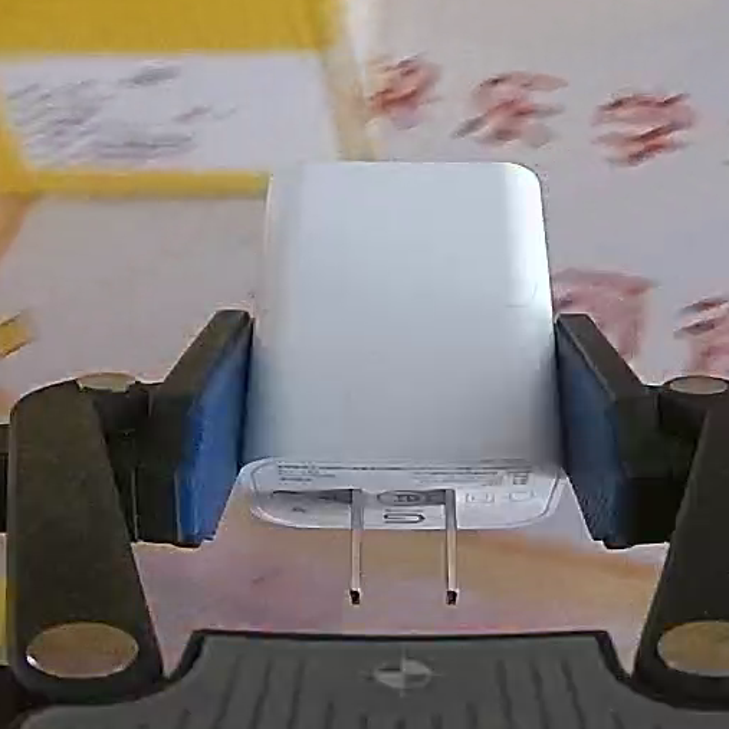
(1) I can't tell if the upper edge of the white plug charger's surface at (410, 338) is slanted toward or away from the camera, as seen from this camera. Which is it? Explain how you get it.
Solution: Normal (right, down, forward): (-0.02, -0.46, -0.89)
Result: away
